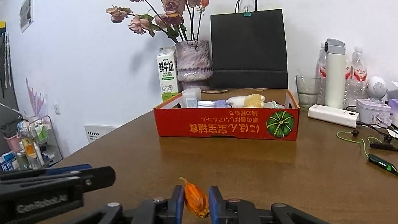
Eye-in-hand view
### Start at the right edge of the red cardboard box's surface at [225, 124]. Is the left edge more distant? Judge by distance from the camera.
Yes

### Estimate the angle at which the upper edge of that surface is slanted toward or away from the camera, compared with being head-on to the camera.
Toward the camera by 24 degrees

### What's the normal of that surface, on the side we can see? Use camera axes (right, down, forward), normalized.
x=-0.28, y=0.34, z=-0.90

